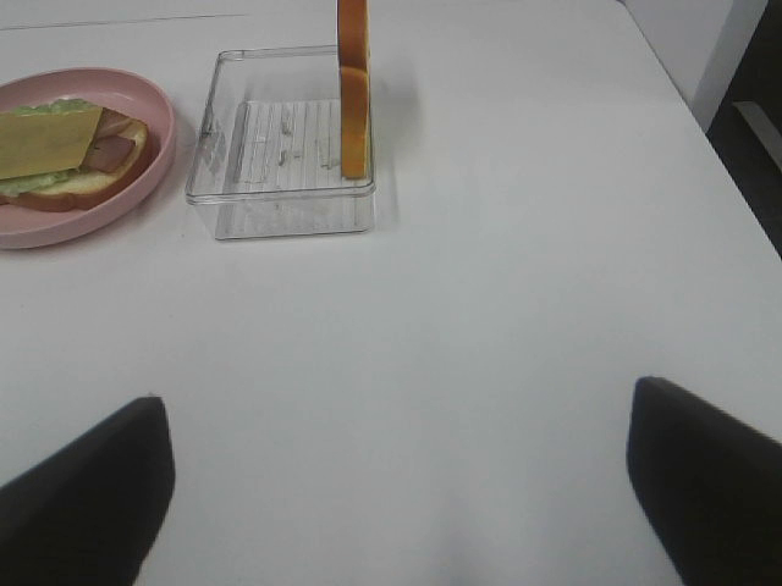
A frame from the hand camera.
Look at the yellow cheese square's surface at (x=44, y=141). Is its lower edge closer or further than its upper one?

Closer.

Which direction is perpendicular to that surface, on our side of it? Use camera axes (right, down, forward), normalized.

x=-0.06, y=-0.60, z=-0.80

